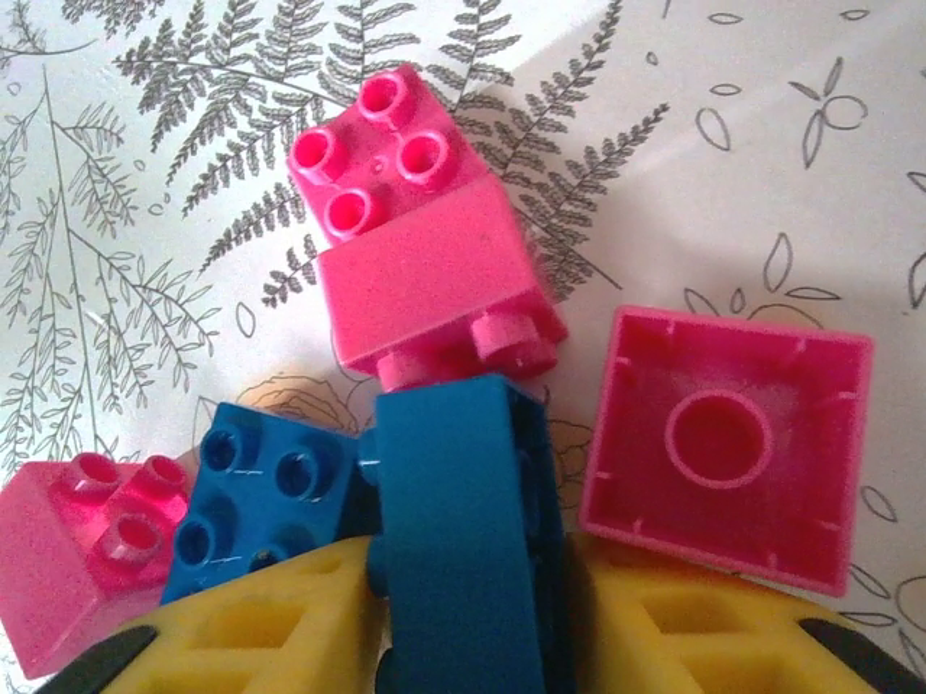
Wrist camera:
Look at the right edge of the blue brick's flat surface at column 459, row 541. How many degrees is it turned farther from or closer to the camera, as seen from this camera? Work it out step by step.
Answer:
Normal (right, down, forward): [-0.24, -0.27, -0.93]
Result: 14° closer to the camera
